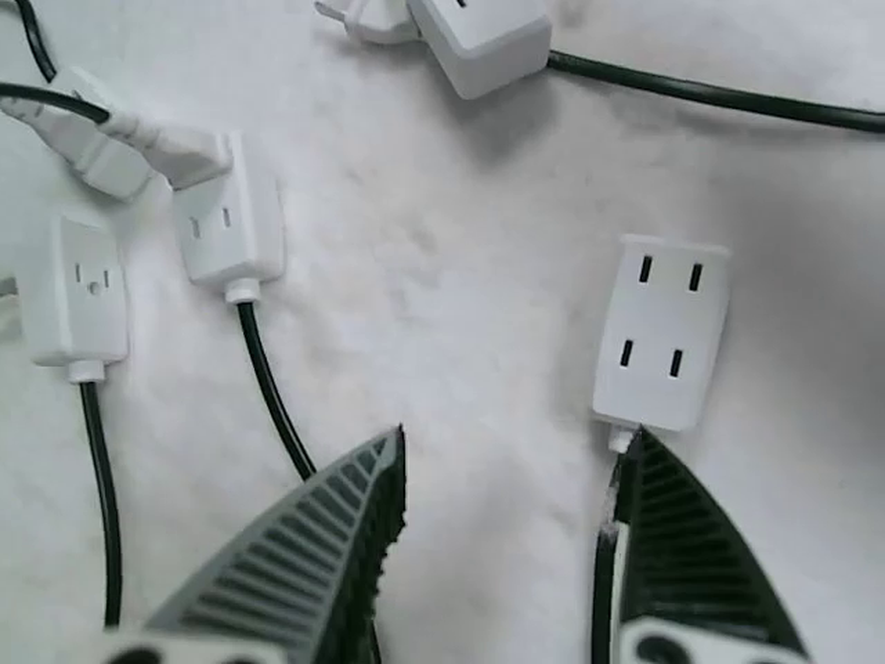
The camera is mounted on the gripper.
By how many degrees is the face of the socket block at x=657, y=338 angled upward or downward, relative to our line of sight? Up by 4 deg.
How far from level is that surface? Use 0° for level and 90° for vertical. 3 deg.
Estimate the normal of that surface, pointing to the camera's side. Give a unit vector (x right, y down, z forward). [-0.25, -0.09, -0.97]
